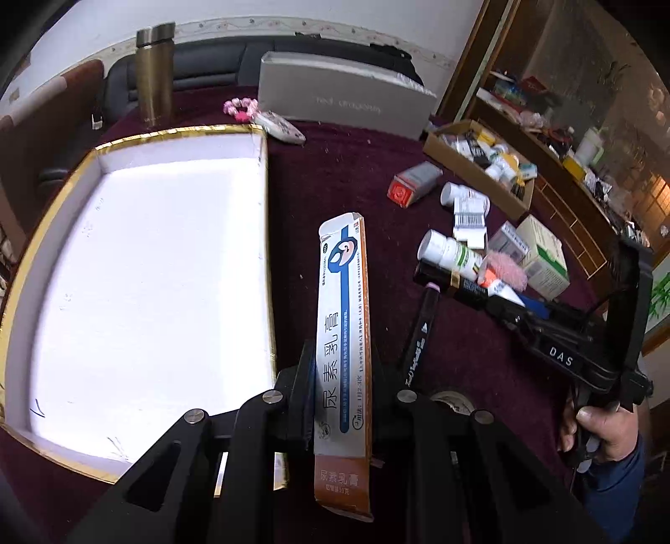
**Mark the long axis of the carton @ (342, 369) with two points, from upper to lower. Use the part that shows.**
(344, 213) and (339, 521)

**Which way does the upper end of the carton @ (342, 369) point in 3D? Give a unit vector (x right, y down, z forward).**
(0.03, -0.78, 0.62)

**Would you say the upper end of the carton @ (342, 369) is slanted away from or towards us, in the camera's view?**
Away

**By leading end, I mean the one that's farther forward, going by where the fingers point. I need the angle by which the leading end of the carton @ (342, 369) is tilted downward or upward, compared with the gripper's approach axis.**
Up by 39 degrees

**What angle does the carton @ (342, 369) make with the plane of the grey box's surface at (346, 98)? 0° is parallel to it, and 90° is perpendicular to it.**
78 degrees

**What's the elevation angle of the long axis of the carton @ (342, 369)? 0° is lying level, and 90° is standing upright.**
2 degrees

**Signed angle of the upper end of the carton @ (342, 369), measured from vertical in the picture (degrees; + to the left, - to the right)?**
-1

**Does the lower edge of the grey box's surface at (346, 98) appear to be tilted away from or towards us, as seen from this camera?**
Away

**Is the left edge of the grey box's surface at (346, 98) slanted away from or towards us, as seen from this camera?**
Towards

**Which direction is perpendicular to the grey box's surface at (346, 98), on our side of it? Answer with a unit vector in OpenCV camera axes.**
(0.17, 0.82, -0.54)

